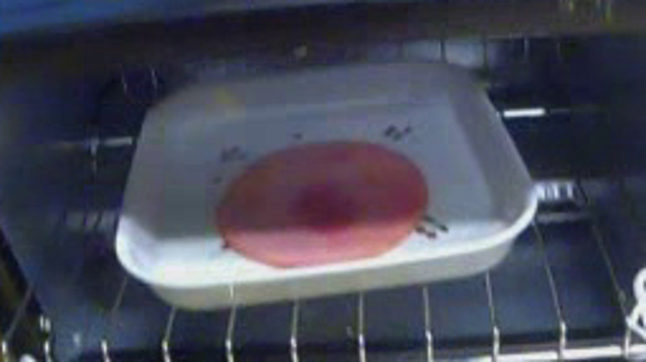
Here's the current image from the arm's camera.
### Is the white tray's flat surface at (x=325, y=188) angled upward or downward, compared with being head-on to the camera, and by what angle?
51° upward

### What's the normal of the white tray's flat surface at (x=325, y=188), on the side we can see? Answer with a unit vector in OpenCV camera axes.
(-0.15, -0.77, -0.62)

